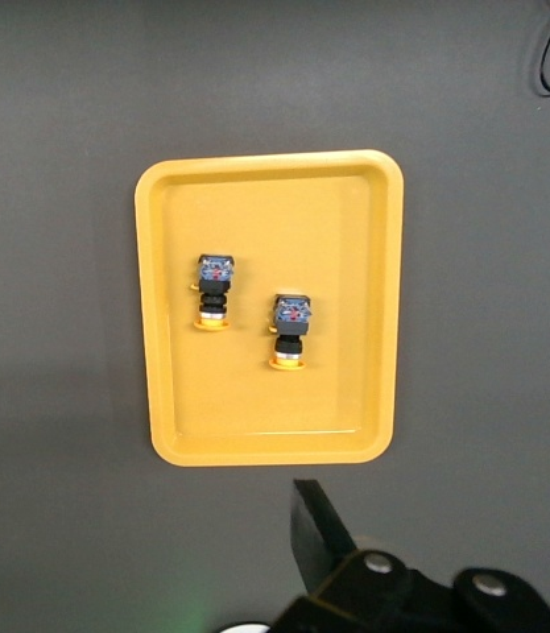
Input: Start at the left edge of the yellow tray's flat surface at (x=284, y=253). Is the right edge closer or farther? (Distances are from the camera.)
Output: farther
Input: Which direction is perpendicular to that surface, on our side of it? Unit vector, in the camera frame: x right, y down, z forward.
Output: [0.13, 0.22, -0.97]
